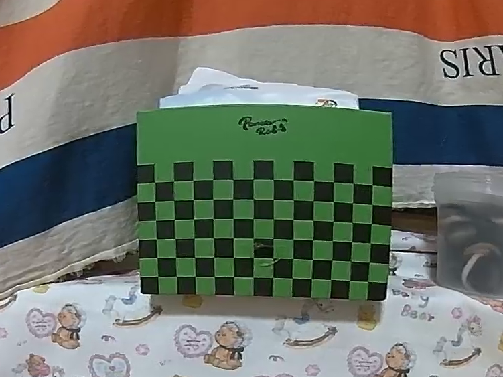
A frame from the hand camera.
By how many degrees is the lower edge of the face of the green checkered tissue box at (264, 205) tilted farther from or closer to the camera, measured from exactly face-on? 0°
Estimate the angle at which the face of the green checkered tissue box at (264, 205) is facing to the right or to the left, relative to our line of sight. Left by 1°
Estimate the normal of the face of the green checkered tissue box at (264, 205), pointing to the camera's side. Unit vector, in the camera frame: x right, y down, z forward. (-0.04, -0.04, -1.00)
